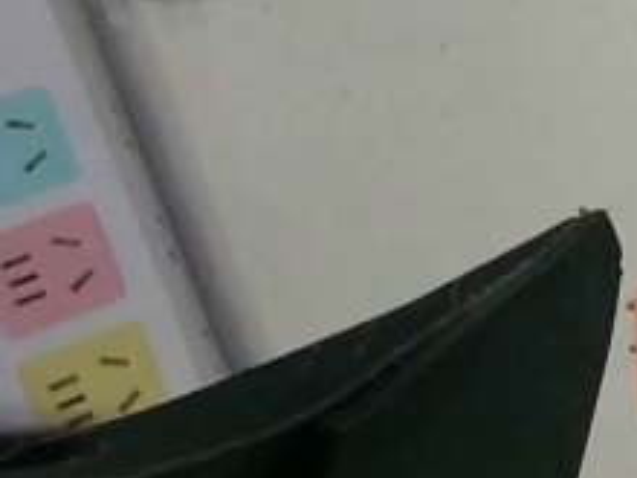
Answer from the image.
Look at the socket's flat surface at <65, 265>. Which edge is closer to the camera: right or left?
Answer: The right edge
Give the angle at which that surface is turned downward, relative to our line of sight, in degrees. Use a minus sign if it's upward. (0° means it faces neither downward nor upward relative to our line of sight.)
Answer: -10
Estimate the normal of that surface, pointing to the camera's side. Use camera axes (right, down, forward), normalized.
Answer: [-0.18, -0.18, -0.97]
